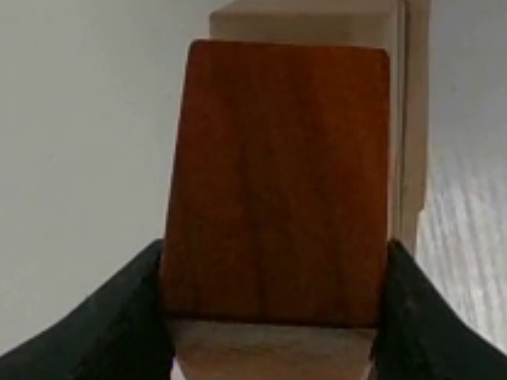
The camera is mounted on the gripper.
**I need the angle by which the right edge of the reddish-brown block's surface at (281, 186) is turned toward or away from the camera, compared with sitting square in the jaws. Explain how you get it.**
Normal (right, down, forward): [-0.02, -0.32, -0.95]
Line between the fingertips: [1.00, 0.01, -0.07]
Result: Away from the camera by 2°

